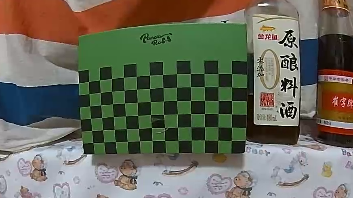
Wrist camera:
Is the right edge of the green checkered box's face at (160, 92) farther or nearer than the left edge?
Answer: Nearer.
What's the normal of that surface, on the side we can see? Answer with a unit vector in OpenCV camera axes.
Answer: [-0.11, 0.03, -0.99]
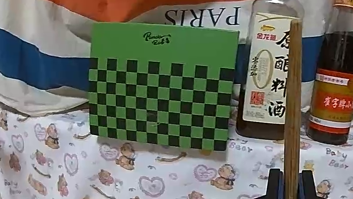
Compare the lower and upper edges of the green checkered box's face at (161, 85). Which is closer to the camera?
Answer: The upper edge.
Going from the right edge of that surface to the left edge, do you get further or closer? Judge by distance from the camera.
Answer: Further.
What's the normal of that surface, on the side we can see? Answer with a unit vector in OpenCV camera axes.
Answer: [-0.22, 0.21, -0.95]
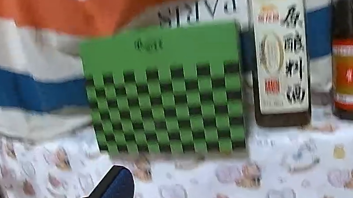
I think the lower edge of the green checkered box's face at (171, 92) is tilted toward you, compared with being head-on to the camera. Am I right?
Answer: No.
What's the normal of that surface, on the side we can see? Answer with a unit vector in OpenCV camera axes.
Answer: [-0.26, 0.26, -0.93]
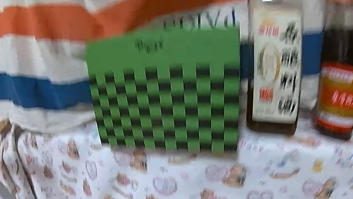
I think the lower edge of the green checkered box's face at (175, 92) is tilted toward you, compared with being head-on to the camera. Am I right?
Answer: No.
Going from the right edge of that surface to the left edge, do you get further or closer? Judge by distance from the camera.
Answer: Further.
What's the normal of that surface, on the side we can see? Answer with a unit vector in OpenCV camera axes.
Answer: [-0.28, 0.25, -0.93]
